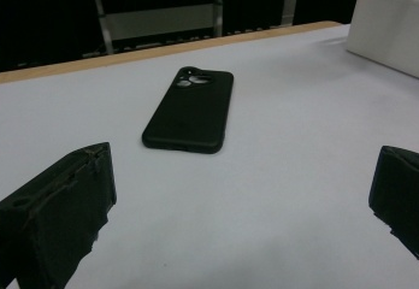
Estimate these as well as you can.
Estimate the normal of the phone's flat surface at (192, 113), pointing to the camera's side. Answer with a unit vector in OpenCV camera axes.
[0.01, -0.76, -0.65]
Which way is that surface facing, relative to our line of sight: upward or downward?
up
